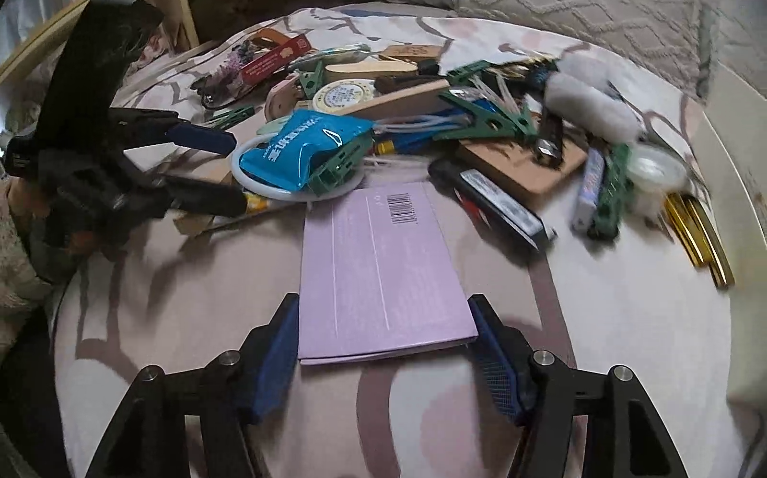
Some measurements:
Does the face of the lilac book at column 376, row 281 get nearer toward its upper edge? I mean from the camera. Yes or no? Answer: no
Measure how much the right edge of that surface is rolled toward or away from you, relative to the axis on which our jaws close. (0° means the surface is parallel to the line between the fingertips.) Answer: toward me by 3 degrees
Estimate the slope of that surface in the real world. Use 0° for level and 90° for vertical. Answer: 2 degrees
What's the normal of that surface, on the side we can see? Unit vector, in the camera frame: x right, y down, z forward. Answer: (-0.06, -0.68, -0.73)
